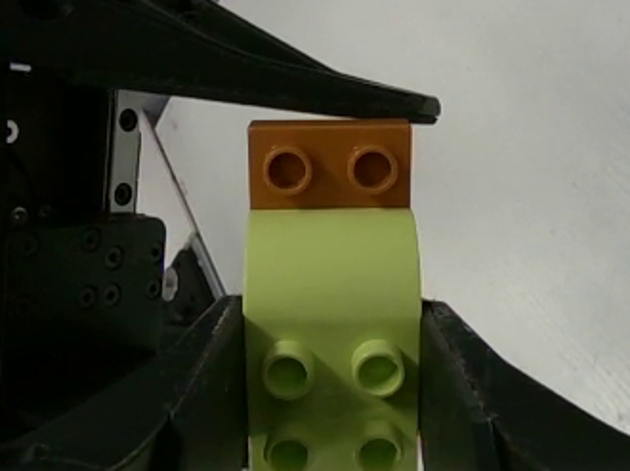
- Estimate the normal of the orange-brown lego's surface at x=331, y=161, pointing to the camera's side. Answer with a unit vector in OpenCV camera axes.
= x=0.01, y=0.20, z=-0.98
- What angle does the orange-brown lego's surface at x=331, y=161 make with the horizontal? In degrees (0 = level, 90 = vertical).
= 55°
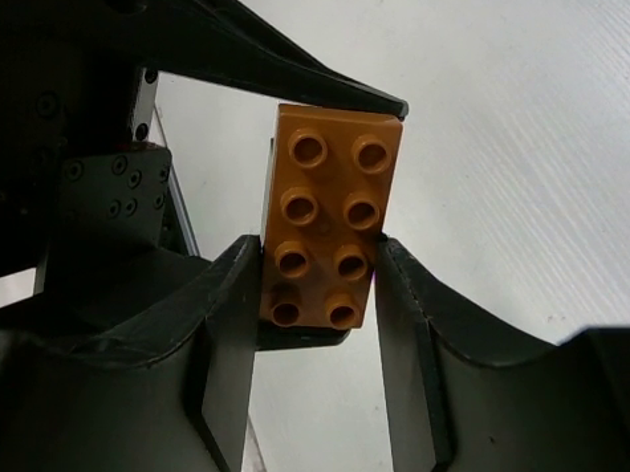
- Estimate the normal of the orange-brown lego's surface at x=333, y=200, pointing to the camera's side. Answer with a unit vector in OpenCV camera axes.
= x=0.06, y=0.43, z=-0.90
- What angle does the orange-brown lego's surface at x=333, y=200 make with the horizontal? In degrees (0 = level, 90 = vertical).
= 53°
